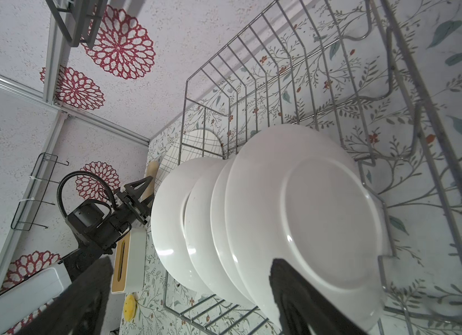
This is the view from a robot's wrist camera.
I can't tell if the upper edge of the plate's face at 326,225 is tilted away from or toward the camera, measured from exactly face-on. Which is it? away
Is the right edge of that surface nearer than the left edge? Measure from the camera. no
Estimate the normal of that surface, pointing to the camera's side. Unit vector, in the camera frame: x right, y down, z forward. x=0.46, y=-0.30, z=-0.84
